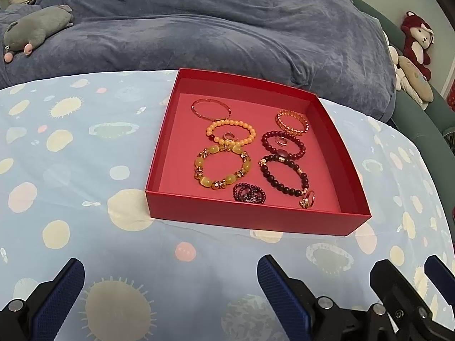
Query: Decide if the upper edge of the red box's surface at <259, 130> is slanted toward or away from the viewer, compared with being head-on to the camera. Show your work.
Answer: Normal (right, down, forward): (0.20, -0.63, -0.75)
Result: away from the viewer
